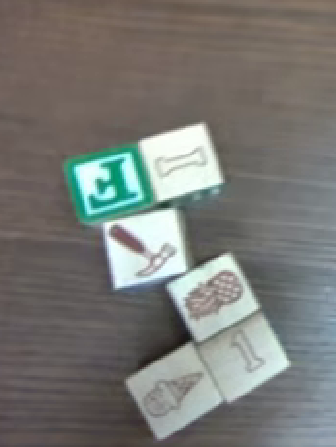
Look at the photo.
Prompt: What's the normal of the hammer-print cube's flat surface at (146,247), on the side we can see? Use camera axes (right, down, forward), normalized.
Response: [-0.11, -0.11, -0.99]

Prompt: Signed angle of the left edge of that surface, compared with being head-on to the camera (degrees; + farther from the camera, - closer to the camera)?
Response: 8

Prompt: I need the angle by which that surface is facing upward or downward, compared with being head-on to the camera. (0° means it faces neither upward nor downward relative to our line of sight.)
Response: up by 4 degrees

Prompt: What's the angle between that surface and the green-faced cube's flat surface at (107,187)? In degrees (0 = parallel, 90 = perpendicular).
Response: 1 degree

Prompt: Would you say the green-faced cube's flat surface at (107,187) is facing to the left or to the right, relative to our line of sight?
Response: left

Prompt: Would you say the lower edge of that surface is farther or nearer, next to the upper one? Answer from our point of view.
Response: nearer

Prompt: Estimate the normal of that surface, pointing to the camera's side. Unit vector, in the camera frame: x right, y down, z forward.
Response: [-0.12, -0.09, -0.99]

